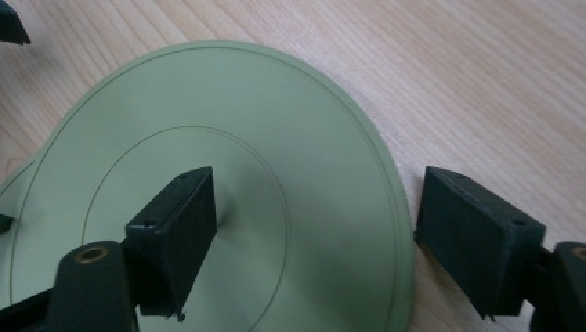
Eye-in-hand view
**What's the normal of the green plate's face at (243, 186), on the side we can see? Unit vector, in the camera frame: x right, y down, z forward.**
x=-0.19, y=-0.18, z=-0.97

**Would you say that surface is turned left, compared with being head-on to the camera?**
Yes.

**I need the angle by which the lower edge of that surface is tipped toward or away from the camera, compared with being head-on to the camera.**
7 degrees toward the camera.

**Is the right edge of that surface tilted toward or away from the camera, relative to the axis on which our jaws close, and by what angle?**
11 degrees toward the camera.

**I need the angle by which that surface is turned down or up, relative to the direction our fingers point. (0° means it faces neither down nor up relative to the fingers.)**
28 degrees up.

